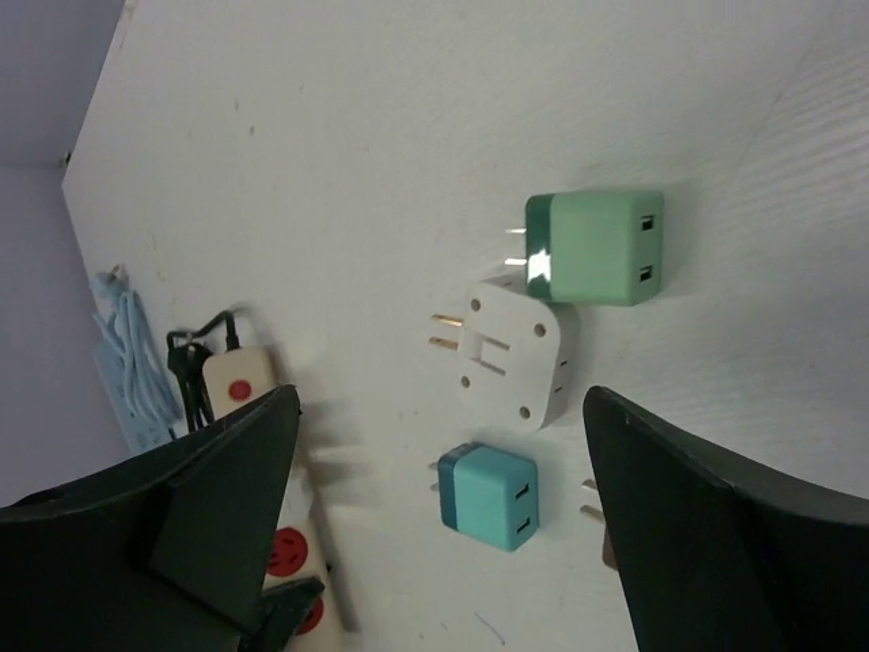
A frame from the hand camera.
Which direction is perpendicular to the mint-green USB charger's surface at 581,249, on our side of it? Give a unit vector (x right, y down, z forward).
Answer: [-0.67, 0.22, -0.71]
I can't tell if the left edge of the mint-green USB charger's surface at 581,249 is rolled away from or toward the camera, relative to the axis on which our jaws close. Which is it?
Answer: Away
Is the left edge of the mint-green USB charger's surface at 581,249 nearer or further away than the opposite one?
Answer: Further away
